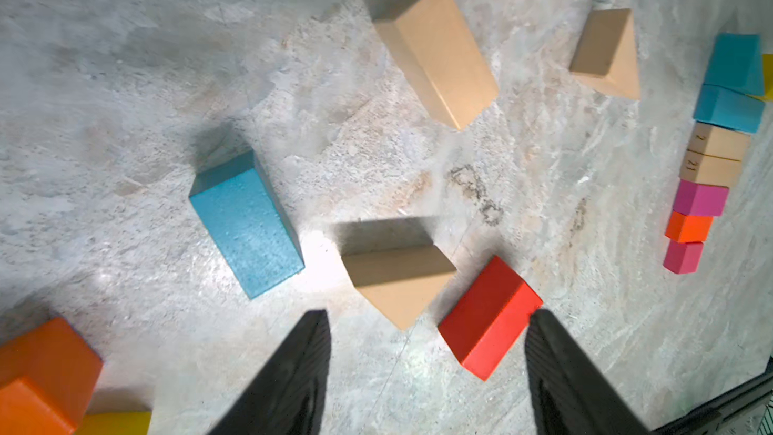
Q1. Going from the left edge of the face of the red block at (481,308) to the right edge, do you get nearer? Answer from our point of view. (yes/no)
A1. Yes.

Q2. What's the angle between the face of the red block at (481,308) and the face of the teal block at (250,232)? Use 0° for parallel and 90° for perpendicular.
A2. 84°.

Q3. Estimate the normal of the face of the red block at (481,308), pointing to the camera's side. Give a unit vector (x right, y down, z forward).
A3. x=-0.62, y=-0.50, z=-0.61

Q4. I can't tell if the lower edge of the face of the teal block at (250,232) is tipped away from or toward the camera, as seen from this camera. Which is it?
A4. Away.

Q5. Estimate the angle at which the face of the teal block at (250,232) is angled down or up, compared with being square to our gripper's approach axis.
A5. 13° up.

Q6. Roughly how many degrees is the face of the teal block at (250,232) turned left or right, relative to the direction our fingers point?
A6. 25° right.

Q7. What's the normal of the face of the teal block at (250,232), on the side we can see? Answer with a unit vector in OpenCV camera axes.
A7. x=0.32, y=0.43, z=-0.85

